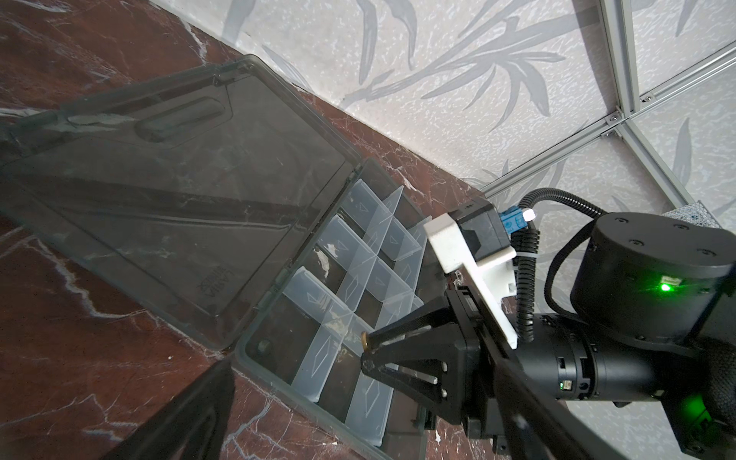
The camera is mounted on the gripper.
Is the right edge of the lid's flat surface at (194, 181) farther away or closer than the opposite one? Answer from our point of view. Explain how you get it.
Normal (right, down, forward): x=0.65, y=-0.40, z=-0.64
Result: farther away
